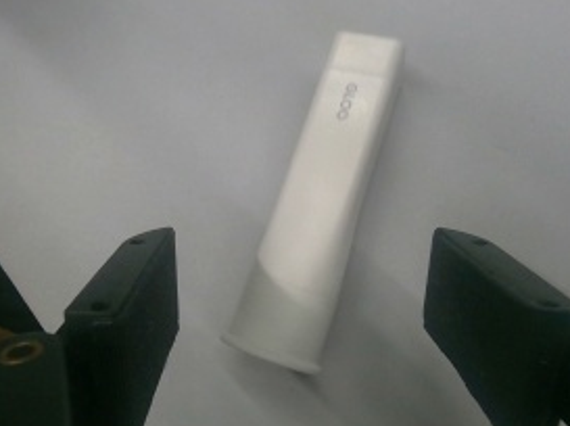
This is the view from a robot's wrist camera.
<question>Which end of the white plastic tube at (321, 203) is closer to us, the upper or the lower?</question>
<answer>Lower.</answer>
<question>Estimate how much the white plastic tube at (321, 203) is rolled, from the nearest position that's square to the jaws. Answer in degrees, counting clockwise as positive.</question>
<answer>21</answer>
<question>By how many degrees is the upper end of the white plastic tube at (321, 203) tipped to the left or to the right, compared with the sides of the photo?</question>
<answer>18° right.</answer>
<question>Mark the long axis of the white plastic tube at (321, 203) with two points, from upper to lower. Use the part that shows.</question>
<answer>(376, 36) and (269, 359)</answer>
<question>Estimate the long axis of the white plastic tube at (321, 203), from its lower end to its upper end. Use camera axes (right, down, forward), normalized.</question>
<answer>x=0.32, y=-0.93, z=0.21</answer>
